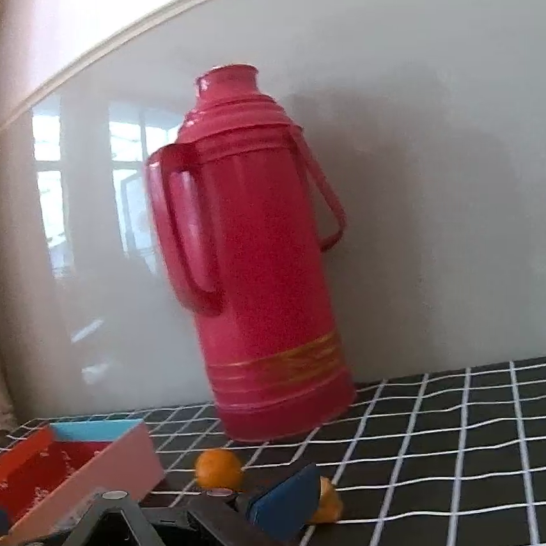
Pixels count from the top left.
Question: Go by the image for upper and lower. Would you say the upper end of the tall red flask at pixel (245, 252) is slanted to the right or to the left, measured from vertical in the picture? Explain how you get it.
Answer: Ends: upper (219, 67); lower (294, 435)
Result: Left.

